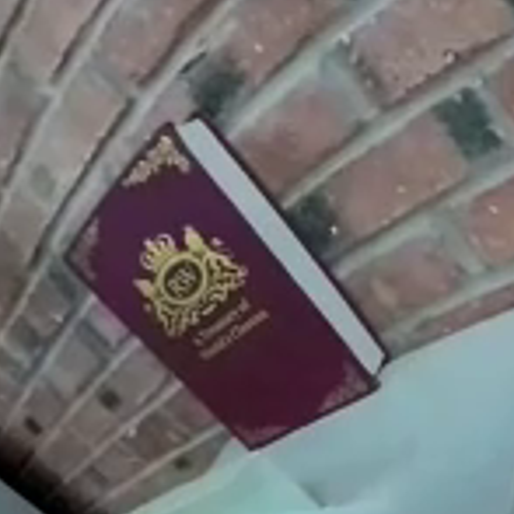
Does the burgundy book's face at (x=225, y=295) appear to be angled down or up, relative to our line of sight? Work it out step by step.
Normal (right, down, forward): (-0.45, 0.39, -0.81)
Result: down
